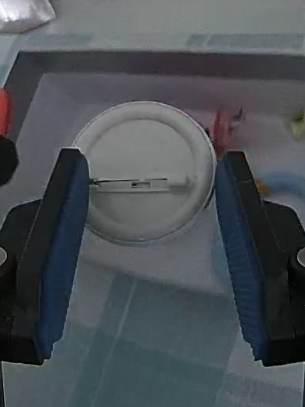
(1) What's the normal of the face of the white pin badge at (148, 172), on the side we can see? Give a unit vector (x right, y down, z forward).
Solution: x=-0.10, y=-0.18, z=-0.98
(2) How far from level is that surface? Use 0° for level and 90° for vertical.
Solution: 20°
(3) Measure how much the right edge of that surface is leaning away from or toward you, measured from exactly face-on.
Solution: 6° toward
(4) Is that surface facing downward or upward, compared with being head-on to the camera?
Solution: up
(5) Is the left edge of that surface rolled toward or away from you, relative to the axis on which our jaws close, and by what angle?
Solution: 6° away
